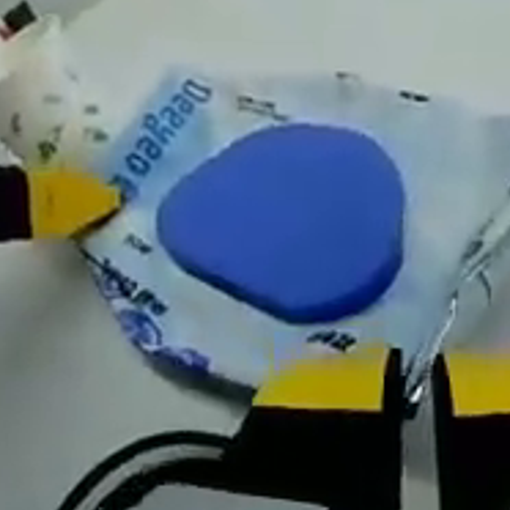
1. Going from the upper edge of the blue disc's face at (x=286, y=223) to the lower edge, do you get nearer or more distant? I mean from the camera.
nearer
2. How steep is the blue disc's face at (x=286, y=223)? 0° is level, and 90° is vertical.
3 degrees
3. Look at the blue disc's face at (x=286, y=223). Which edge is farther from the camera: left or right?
left
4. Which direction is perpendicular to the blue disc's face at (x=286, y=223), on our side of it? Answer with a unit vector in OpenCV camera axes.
(-0.50, -0.52, -0.69)
